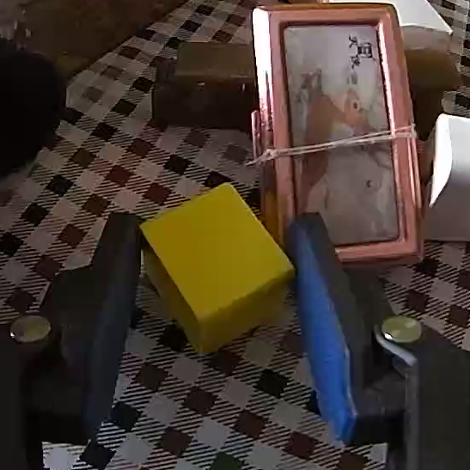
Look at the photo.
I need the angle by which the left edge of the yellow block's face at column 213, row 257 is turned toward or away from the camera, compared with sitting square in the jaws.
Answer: Toward the camera by 1 degree.
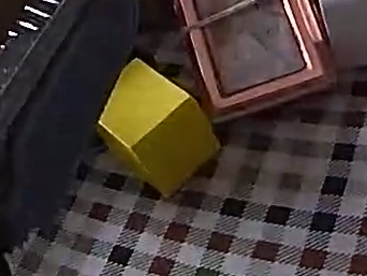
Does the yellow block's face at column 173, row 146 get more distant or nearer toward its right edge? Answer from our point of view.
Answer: More distant.
